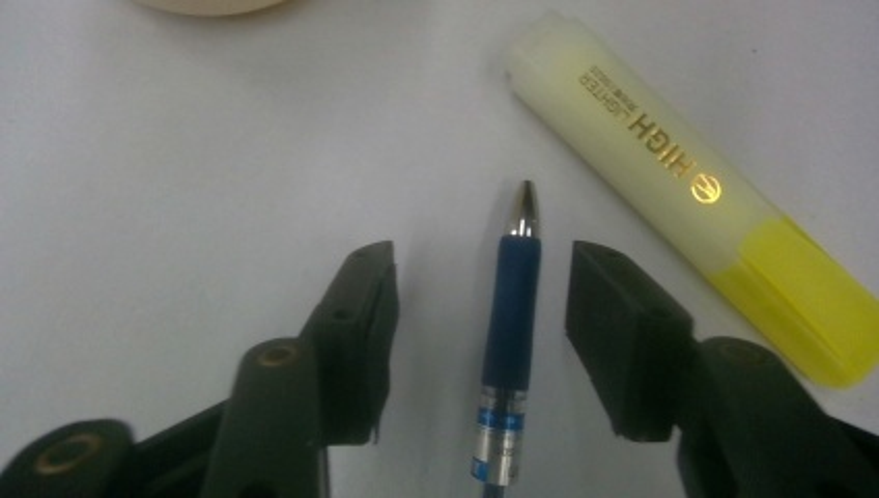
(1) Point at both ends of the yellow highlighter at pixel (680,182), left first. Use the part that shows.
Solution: (524,31) and (878,371)
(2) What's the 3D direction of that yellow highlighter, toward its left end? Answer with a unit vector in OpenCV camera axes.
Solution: [-0.63, -0.75, 0.22]
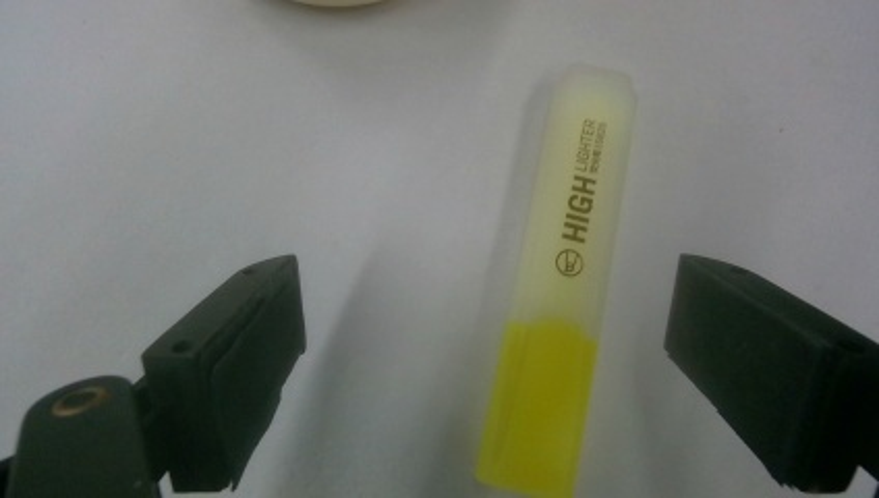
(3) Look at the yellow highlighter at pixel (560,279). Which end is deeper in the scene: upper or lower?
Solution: upper
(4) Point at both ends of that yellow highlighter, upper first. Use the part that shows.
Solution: (595,68) and (522,494)
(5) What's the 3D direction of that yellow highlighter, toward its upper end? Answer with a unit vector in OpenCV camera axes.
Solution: [0.23, -0.94, 0.24]
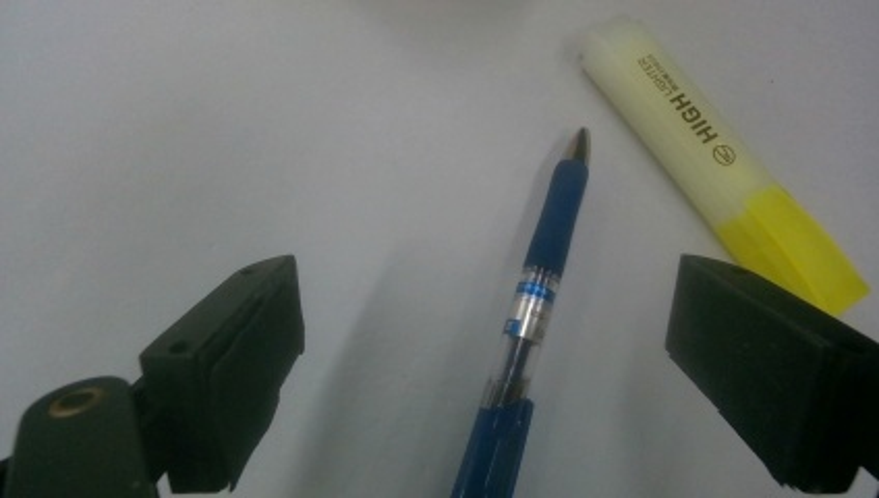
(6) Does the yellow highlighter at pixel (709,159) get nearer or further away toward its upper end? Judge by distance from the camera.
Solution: further away
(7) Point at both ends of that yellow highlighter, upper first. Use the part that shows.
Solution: (595,26) and (839,311)
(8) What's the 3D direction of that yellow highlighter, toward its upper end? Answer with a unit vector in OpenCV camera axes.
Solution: [-0.44, -0.83, 0.35]
